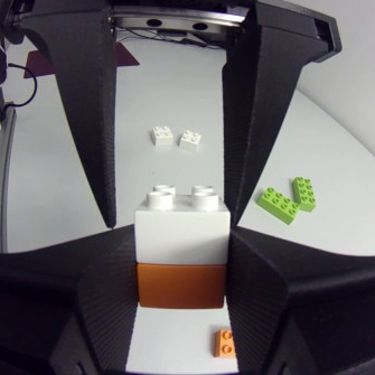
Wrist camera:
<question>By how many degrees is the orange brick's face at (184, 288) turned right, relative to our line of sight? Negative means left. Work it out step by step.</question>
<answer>Normal (right, down, forward): x=0.01, y=0.19, z=-0.98
Result: 0</answer>
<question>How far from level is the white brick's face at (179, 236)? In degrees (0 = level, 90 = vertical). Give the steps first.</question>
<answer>Normal (right, down, forward): x=0.01, y=0.13, z=-0.99
Up: x=0.18, y=-0.66, z=-0.72
Result: 50°</answer>
